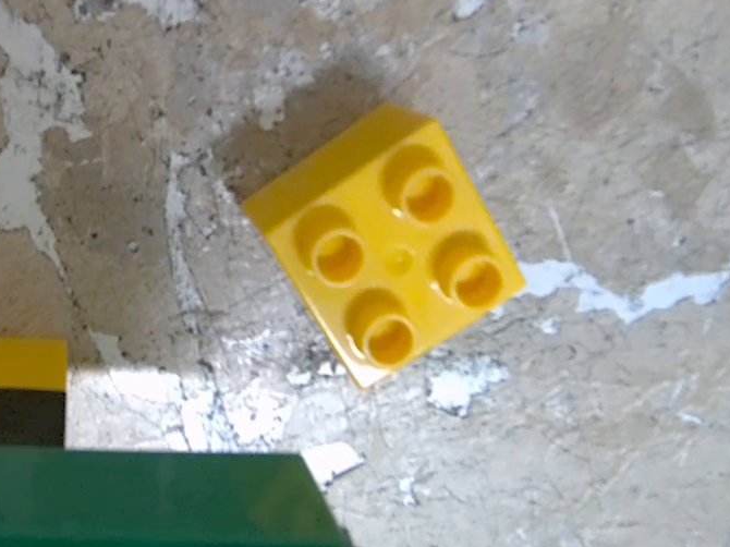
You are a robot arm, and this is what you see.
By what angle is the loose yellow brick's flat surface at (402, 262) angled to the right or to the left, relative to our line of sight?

right by 24 degrees

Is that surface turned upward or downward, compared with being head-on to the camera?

down

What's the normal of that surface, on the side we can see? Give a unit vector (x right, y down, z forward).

x=0.35, y=0.29, z=-0.89

